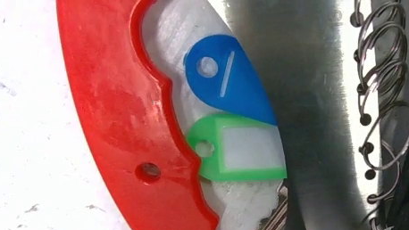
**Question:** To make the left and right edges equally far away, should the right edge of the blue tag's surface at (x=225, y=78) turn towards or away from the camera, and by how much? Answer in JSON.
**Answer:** {"turn": "away", "degrees": 4}

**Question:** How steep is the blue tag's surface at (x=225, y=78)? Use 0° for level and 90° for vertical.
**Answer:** 7°

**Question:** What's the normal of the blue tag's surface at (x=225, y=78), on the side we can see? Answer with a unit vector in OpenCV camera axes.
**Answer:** x=-0.13, y=0.05, z=-0.99

